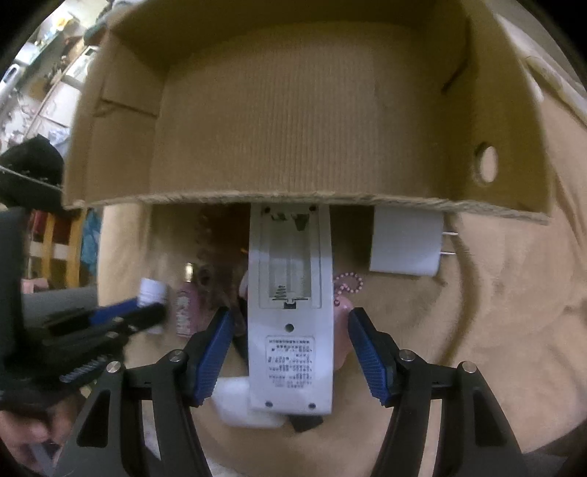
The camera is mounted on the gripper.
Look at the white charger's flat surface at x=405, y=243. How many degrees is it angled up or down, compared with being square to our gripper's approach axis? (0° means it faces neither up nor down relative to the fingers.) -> up by 6°
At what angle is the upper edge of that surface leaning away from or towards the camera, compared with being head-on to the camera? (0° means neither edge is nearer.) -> towards by 6°
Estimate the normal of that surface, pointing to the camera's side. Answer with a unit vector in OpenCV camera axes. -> [-0.30, 0.08, -0.95]
